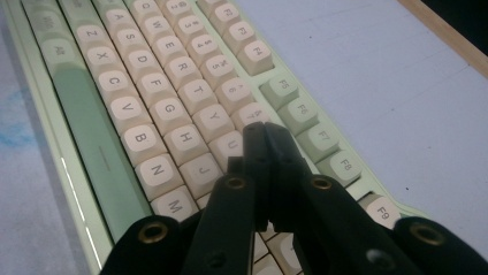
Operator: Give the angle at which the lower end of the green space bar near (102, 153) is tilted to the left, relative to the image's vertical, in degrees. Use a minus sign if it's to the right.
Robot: -22
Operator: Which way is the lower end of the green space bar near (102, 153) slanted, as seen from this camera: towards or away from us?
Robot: towards
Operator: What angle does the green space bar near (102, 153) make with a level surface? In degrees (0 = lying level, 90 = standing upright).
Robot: 1 degree
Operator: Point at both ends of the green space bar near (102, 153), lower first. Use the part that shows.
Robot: (135, 231) and (67, 68)
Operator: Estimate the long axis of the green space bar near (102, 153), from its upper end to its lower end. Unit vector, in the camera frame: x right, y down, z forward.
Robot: (0.52, 0.79, -0.32)
